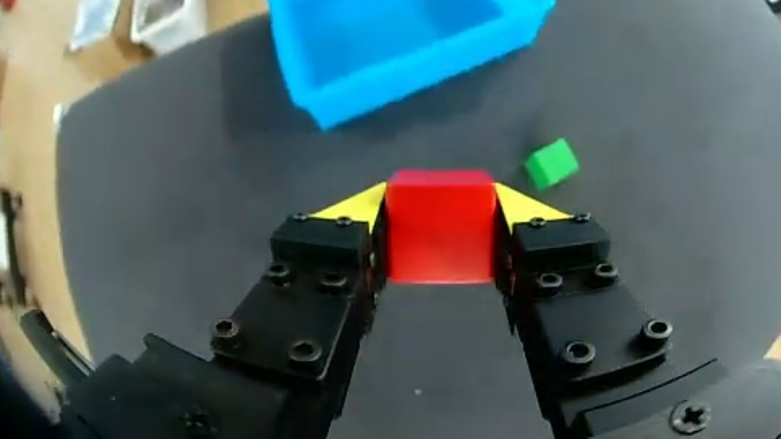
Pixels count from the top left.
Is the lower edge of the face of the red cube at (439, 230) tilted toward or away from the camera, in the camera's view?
away
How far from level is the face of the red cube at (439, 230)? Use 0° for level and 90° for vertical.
20°
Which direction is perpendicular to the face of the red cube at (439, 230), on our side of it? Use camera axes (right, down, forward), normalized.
x=-0.12, y=0.27, z=-0.95
